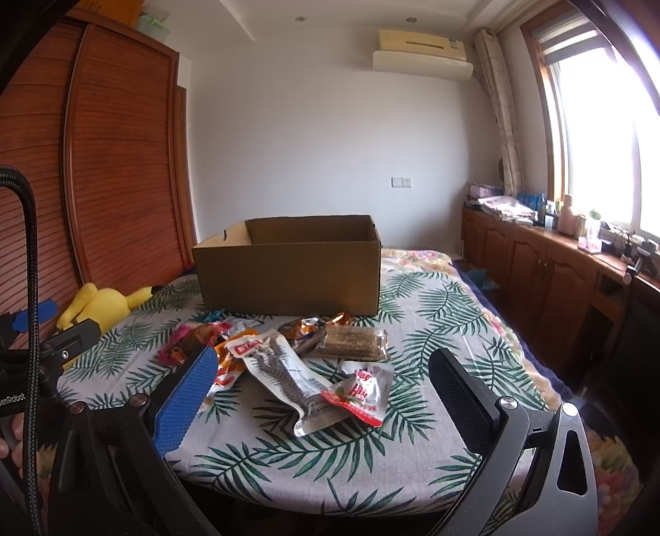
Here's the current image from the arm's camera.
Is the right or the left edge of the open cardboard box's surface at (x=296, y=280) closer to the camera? The right edge
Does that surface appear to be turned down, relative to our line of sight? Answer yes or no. Yes
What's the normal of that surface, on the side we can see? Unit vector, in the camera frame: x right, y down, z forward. [-0.08, 0.40, -0.91]
